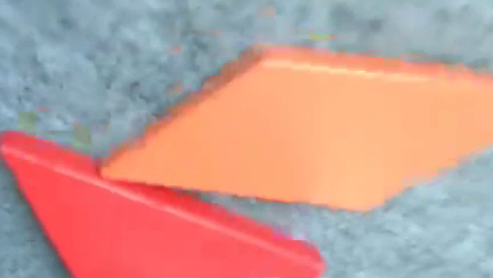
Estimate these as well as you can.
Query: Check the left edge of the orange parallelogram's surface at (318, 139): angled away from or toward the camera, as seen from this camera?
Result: toward the camera
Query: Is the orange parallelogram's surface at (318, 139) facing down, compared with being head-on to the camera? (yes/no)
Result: yes
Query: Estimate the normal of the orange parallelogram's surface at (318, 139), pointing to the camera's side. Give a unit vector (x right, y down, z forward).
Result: [0.09, 0.49, -0.87]
